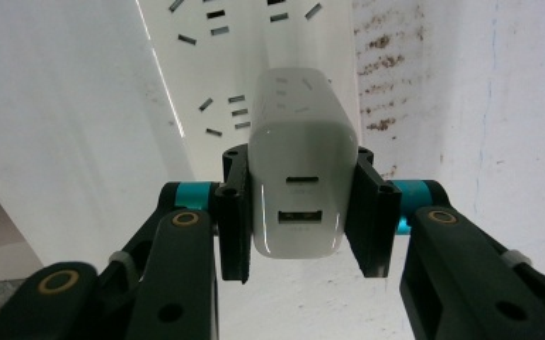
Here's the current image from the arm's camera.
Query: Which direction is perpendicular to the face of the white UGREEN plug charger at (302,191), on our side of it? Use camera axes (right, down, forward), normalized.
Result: [0.05, 0.41, -0.91]
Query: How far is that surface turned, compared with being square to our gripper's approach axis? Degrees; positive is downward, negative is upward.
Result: 6
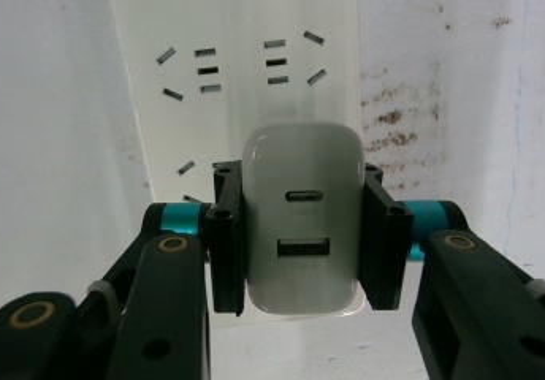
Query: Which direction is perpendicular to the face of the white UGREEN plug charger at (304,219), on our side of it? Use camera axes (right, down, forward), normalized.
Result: [0.02, 0.25, -0.97]
